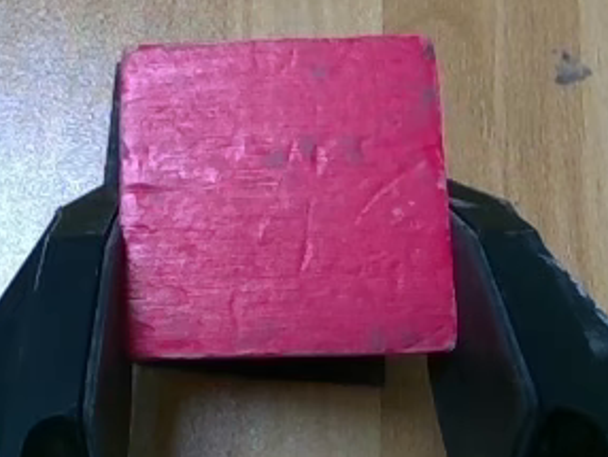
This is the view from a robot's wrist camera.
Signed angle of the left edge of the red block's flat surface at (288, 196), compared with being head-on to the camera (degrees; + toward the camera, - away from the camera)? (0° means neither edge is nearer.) 4
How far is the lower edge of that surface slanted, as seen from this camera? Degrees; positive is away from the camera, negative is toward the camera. -7
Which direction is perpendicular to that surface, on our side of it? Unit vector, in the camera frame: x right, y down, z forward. x=0.08, y=-0.09, z=-0.99
